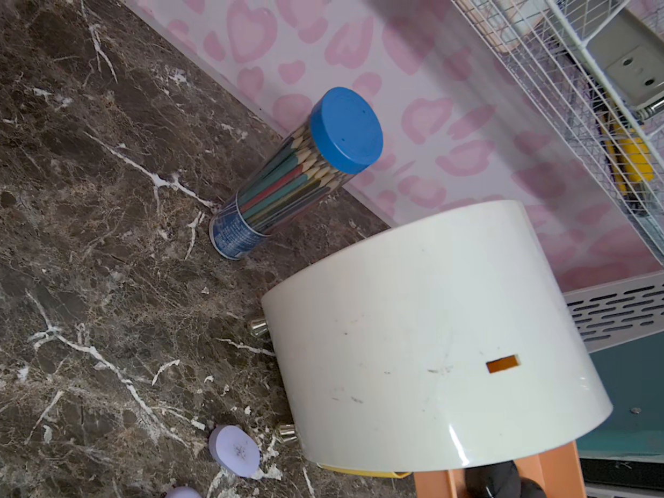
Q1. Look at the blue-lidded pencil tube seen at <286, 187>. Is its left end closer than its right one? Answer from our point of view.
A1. no

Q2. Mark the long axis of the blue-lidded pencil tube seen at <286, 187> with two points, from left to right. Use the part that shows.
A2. <215, 248> and <373, 111>

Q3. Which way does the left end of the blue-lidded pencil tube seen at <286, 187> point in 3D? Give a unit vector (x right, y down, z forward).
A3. (-0.72, 0.38, 0.59)

